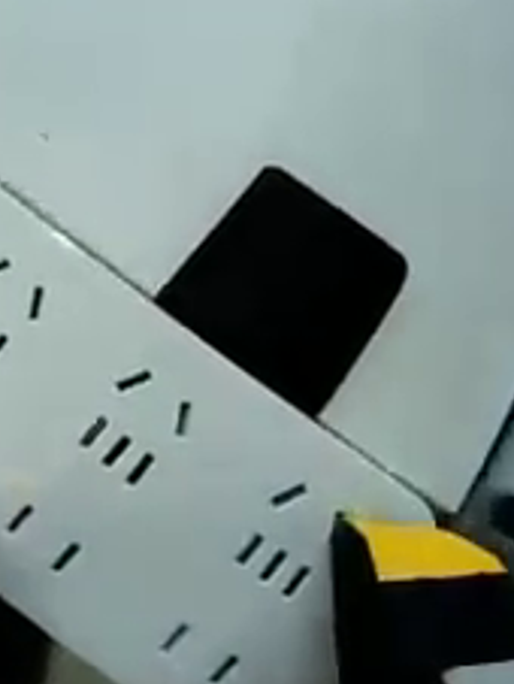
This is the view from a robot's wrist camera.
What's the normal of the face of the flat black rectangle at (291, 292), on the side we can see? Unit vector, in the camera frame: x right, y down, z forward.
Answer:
(0.20, -0.28, -0.94)
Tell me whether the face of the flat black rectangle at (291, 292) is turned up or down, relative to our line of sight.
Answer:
up
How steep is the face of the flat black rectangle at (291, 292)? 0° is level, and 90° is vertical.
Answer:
1°
